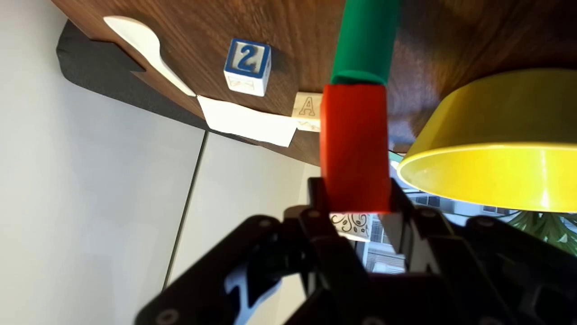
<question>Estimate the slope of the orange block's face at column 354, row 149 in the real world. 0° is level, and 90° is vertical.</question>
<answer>88°.</answer>
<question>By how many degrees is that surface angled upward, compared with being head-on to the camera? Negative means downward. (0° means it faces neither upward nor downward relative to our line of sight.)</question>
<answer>13</answer>
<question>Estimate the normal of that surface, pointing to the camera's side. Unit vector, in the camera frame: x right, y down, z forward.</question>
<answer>(0.05, -0.18, -0.98)</answer>
